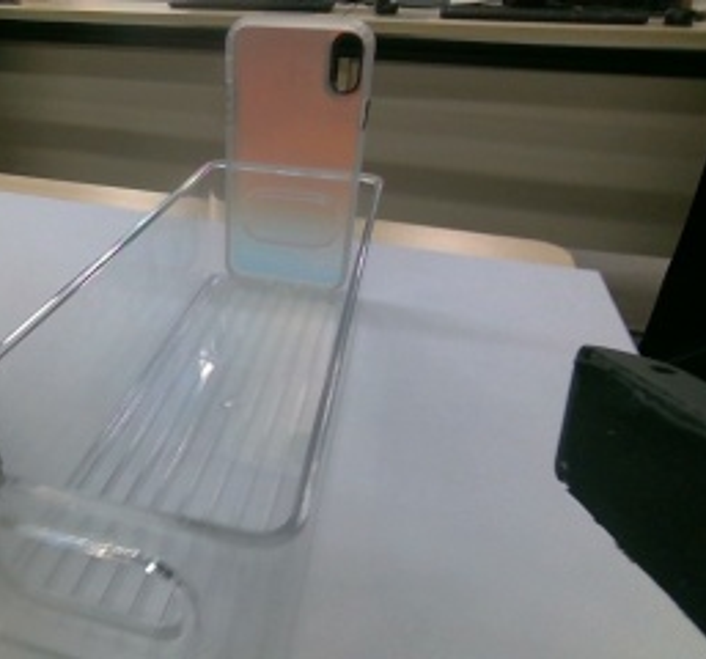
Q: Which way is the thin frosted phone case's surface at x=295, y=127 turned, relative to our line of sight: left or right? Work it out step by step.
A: Normal (right, down, forward): [-0.07, 0.54, -0.84]
Result: Left
